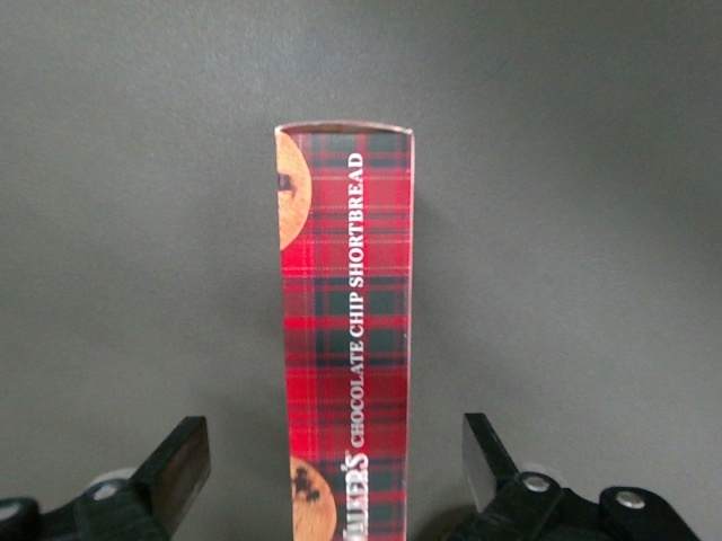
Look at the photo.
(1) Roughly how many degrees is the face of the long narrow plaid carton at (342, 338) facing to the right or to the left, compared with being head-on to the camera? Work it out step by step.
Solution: Normal (right, down, forward): (0.05, 0.20, -0.98)
Result: 1° right
